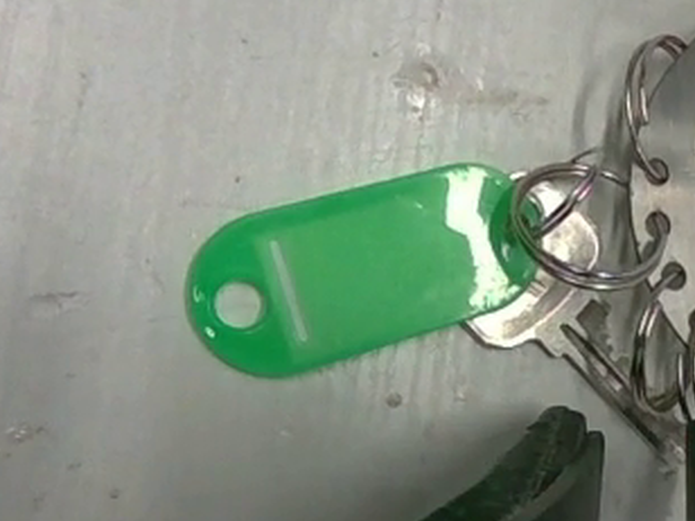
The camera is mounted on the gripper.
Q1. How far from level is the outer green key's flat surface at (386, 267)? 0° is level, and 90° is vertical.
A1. 1 degree

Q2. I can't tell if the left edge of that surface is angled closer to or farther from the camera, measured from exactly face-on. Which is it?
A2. Closer

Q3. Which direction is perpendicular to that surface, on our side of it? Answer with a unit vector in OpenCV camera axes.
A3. x=0.19, y=-0.05, z=-0.98

